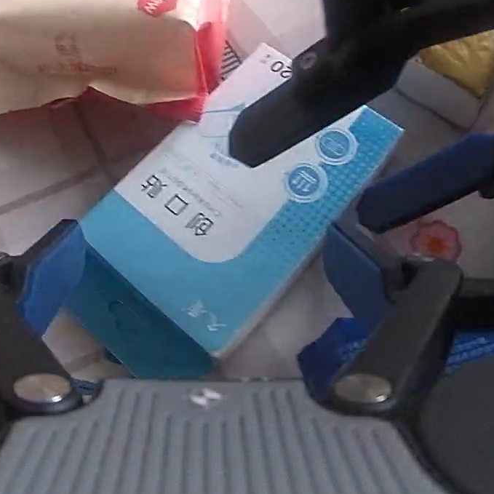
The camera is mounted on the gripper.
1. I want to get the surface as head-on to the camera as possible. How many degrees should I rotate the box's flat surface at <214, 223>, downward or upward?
turn it down by 22 degrees
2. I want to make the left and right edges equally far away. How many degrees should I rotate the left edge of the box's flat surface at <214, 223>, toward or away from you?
turn it toward me by 3 degrees
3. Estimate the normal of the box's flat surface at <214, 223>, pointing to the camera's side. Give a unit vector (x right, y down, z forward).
(0.00, -0.33, -0.94)
